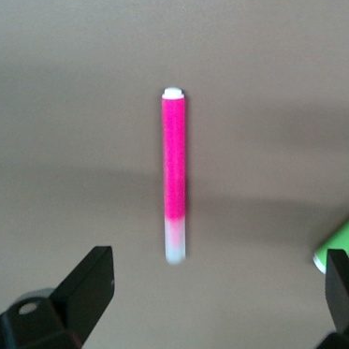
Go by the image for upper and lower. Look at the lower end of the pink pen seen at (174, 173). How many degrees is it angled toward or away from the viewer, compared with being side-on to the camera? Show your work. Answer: Ends: lower (175, 263); upper (173, 87)
Axis, upper to lower (right, down, forward): [0.02, 0.92, 0.39]
Result: away by 24 degrees
